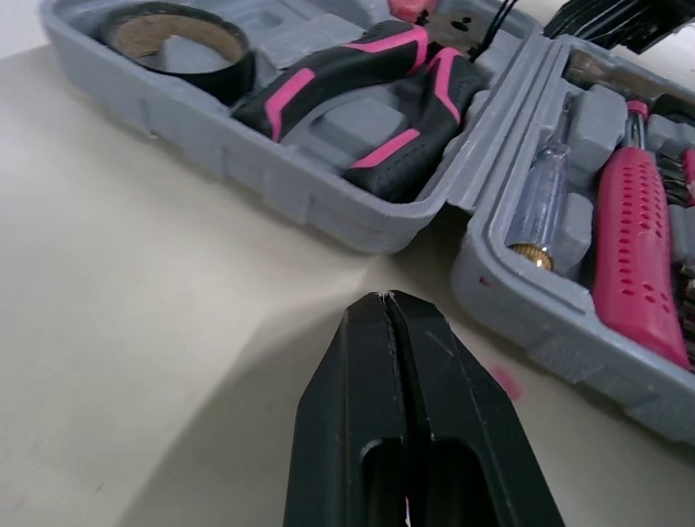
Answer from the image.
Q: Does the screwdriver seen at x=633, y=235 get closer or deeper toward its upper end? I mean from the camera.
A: Deeper
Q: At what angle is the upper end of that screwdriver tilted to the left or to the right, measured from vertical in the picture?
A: 4 degrees to the left
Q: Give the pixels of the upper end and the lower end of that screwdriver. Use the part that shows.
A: x=623, y=103 and x=642, y=366
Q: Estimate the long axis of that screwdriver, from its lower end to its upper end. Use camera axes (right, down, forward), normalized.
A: x=0.40, y=-0.63, z=0.67
